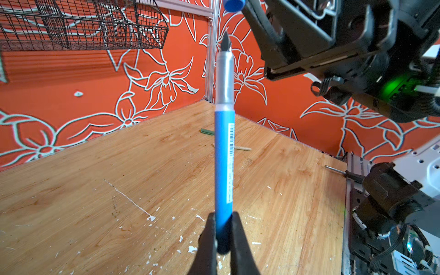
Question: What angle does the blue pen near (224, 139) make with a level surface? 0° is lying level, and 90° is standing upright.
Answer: 64°

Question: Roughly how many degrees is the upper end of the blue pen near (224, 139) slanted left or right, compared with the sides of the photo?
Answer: 1° right

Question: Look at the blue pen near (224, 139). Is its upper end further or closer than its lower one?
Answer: closer

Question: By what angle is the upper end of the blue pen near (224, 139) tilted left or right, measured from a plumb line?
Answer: 8° left

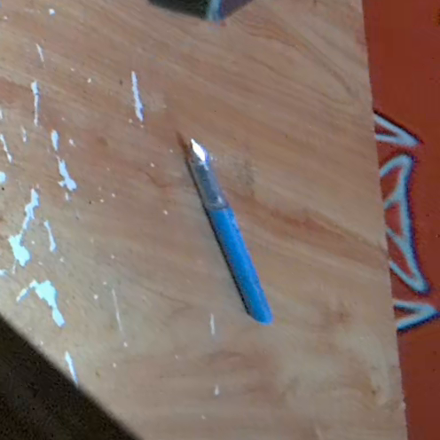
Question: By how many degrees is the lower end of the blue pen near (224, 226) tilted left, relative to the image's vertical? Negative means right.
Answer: -22

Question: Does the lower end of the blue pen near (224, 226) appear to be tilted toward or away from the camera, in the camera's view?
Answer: away

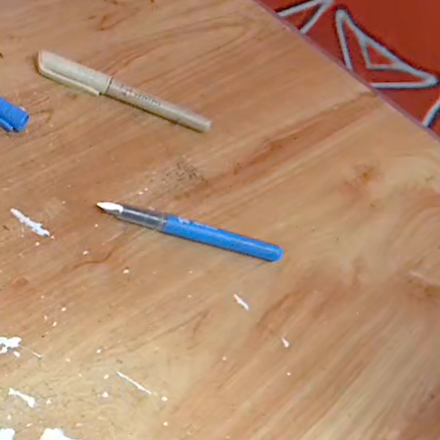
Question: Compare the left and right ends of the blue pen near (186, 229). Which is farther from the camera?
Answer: right

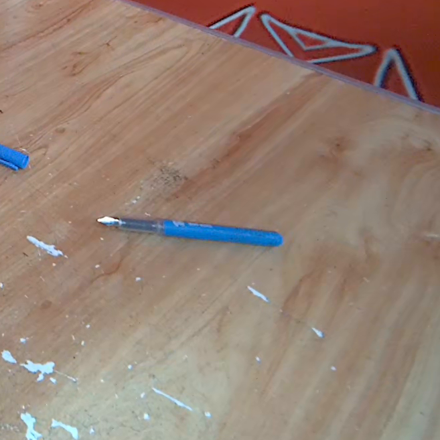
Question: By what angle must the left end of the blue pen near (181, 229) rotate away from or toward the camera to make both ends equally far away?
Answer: turn it 16° away from the camera

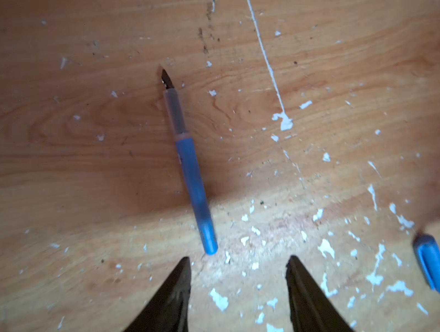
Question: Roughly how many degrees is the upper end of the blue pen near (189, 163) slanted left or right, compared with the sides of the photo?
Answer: 15° left

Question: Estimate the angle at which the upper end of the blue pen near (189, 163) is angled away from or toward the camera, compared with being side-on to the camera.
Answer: 7° toward

